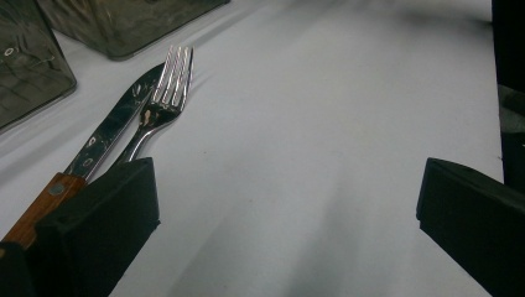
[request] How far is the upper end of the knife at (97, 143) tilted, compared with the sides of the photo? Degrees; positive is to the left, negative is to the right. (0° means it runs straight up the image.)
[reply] -39
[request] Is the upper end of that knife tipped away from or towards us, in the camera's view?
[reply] away from us
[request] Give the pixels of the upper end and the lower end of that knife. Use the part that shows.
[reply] (162, 63) and (14, 244)
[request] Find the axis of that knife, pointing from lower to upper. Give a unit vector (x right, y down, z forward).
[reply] [0.14, -0.71, 0.69]
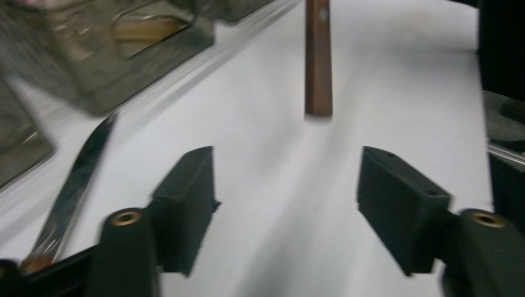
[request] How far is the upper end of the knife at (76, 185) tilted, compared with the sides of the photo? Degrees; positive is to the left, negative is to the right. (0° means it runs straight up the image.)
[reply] -25
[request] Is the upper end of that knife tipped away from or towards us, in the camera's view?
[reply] away from us
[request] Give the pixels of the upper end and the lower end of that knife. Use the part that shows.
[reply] (110, 112) and (33, 274)
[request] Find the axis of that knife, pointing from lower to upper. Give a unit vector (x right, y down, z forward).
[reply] [-0.09, -0.72, 0.68]
